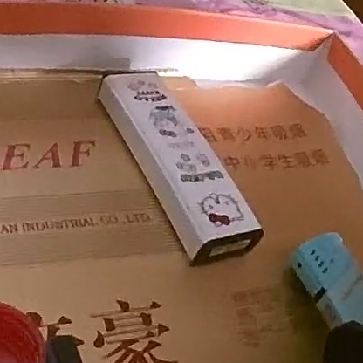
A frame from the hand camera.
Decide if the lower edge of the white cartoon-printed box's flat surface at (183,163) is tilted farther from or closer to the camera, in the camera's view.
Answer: Closer to the camera.
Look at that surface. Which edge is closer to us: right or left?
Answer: The left edge.
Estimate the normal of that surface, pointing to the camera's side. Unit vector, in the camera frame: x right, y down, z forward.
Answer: (0.34, -0.65, -0.68)
